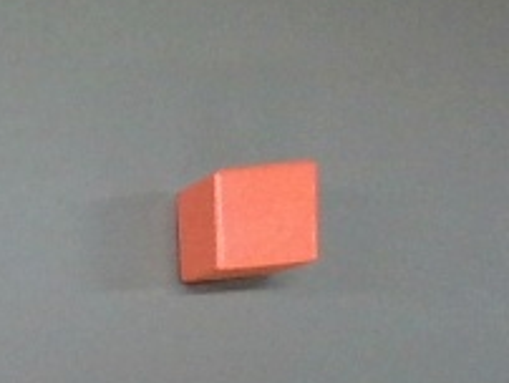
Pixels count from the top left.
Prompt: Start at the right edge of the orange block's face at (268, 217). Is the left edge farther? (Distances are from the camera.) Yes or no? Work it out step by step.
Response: Normal (right, down, forward): x=0.40, y=-0.15, z=-0.90
Result: no

